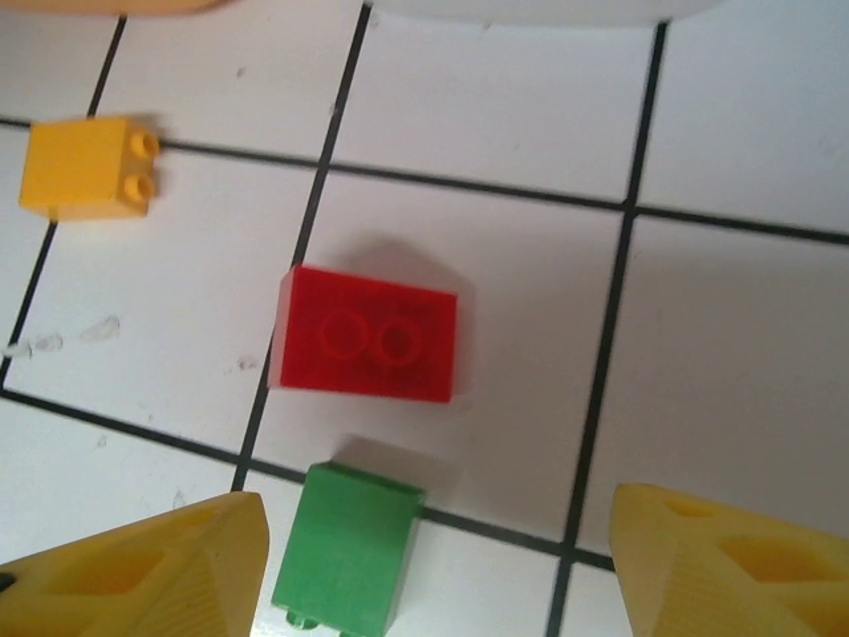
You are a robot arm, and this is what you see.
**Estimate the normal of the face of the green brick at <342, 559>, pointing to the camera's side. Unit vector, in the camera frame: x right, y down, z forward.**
x=-0.19, y=-0.19, z=-0.96

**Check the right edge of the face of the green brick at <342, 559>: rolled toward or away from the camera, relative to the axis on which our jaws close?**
toward the camera

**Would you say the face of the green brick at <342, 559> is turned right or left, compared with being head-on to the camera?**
left

